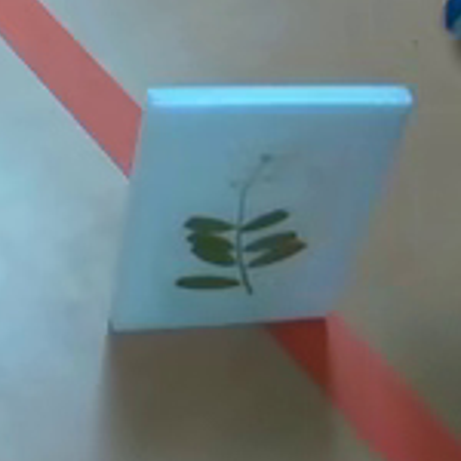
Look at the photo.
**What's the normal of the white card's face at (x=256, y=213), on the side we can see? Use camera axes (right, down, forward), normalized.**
(0.24, 0.77, -0.60)

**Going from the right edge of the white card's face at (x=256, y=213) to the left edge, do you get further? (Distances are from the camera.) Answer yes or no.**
No.

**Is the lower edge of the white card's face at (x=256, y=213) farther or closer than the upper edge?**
Farther.

